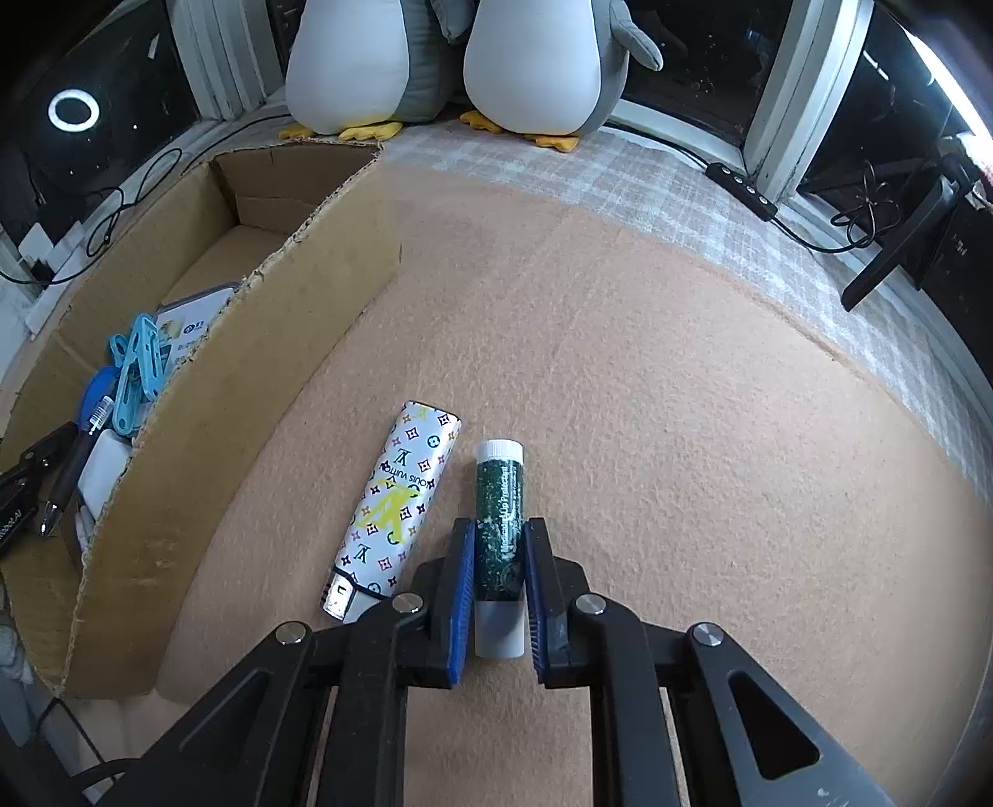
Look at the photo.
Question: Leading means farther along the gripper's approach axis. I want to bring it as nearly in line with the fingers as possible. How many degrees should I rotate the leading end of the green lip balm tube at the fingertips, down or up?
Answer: turn it 56° down

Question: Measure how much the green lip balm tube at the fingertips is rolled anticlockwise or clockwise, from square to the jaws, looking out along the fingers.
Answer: 0°

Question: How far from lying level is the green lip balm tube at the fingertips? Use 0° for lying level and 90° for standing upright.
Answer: 3°

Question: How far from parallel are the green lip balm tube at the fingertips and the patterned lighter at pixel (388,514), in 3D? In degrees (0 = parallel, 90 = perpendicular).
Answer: 21°

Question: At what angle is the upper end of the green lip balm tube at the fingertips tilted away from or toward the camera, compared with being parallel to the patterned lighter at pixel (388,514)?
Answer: 2° toward the camera

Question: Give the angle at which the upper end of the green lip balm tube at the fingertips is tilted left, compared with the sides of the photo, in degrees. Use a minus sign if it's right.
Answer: 0

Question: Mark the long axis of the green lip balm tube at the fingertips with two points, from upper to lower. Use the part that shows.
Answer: (500,439) and (498,658)

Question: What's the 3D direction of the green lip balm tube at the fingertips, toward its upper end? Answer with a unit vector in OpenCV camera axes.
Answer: (0.01, -0.92, 0.40)

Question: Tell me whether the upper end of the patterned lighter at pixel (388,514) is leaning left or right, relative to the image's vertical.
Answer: right

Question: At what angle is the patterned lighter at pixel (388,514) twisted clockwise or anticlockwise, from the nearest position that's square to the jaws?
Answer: 26° clockwise

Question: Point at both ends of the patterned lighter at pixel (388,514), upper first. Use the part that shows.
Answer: (438,407) and (343,621)

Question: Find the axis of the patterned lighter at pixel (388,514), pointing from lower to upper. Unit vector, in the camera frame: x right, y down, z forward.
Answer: (0.36, -0.84, 0.41)

